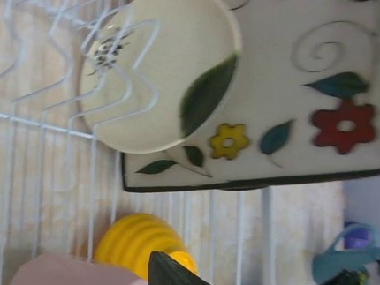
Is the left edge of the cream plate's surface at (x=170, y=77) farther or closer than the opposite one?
farther
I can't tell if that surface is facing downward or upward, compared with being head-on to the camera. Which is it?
up
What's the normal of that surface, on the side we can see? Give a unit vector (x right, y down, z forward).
[-0.39, -0.23, -0.89]
